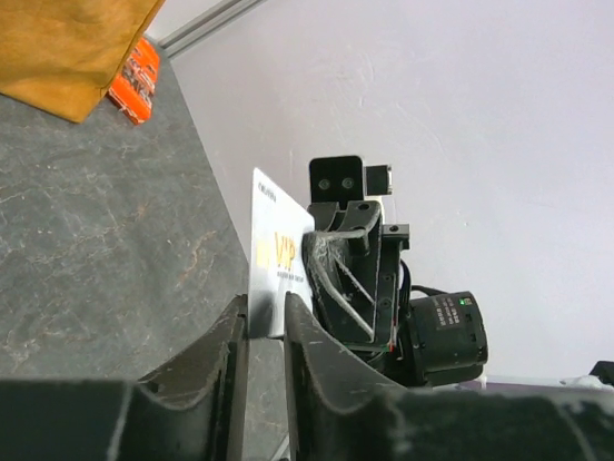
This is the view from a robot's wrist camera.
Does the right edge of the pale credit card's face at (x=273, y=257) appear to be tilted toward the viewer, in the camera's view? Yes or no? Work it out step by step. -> Normal (right, down, forward): x=0.97, y=0.00, z=-0.24
Result: No
